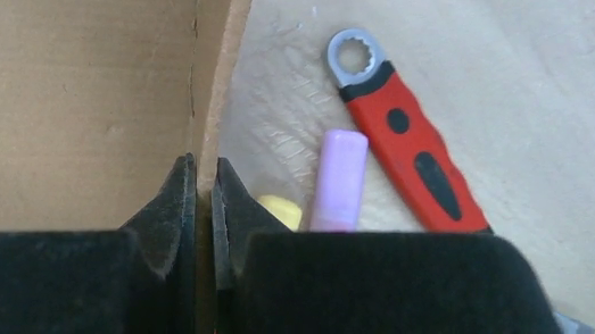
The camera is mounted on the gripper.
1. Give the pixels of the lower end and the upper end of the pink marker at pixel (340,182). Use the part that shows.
(335,236) and (345,130)
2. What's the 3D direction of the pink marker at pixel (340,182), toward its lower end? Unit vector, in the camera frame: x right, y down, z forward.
x=-0.12, y=0.99, z=0.03
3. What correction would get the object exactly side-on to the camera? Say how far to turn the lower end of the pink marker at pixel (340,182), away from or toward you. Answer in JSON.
{"turn": "toward", "degrees": 3}
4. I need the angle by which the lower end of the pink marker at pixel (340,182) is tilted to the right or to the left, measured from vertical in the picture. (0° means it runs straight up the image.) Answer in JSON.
{"direction": "left", "degrees": 5}
